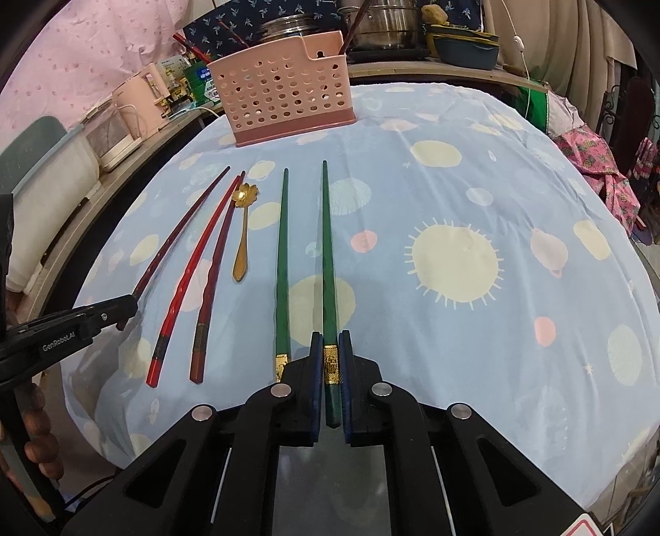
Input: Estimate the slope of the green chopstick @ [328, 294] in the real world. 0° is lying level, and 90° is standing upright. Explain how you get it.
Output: Ends: upper [324, 160]; lower [334, 427]
Axis, lower to upper (right, down, forward): (-0.03, -0.75, 0.66)
Up: (-0.19, -0.60, -0.78)
Result: 3°.
